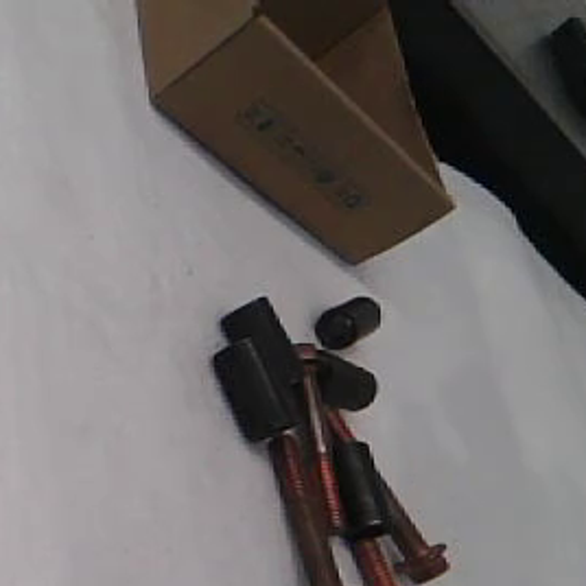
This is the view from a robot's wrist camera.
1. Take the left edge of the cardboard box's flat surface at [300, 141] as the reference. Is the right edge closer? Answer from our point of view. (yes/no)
No.
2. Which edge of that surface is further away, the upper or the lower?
The lower edge.
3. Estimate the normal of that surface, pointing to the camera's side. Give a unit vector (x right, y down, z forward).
x=0.18, y=0.74, z=-0.65
